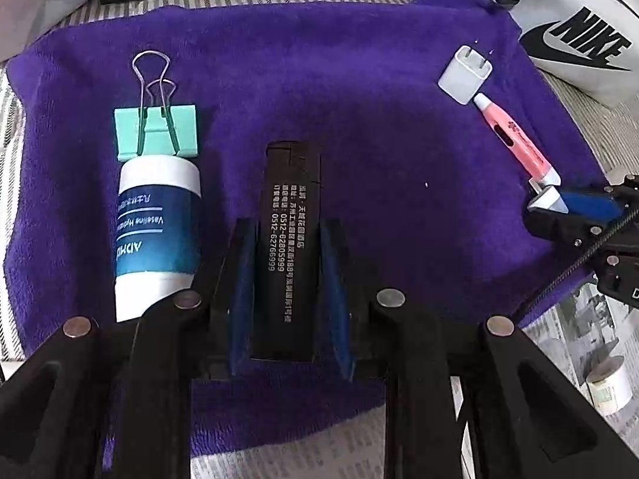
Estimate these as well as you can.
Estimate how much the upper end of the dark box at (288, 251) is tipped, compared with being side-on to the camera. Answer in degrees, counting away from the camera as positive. 12
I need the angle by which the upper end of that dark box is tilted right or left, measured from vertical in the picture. 3° right
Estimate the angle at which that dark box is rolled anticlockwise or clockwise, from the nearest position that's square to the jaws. 4° clockwise
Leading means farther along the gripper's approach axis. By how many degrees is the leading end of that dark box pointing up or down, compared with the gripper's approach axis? 46° up
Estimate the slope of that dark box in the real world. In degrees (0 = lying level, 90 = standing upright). 5°
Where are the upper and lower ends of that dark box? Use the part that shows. (293, 140) and (283, 361)
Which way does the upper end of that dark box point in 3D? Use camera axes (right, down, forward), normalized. (0.01, -0.98, 0.22)
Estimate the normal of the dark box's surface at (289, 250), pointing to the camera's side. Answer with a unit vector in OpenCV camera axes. (0.16, -0.22, -0.96)
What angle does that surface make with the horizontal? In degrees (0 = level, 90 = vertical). 6°
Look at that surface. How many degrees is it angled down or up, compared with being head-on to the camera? 11° up
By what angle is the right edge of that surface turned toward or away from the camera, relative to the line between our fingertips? 3° away
